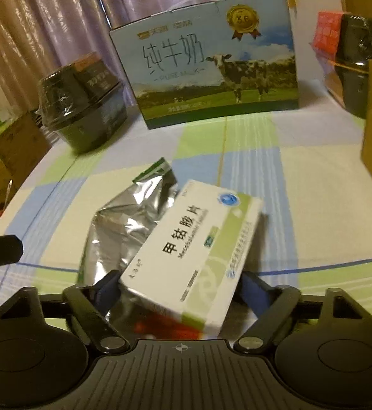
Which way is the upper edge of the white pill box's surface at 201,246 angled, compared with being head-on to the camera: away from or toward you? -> Away from me
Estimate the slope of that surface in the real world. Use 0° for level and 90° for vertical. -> 15 deg
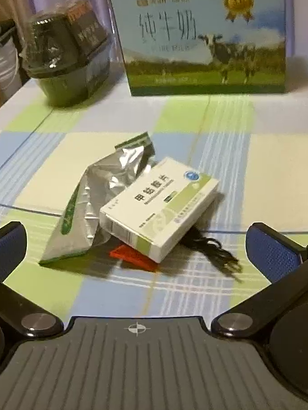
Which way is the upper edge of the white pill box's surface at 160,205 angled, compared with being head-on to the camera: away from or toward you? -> Away from me
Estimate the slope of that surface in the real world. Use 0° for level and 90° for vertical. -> 15 deg
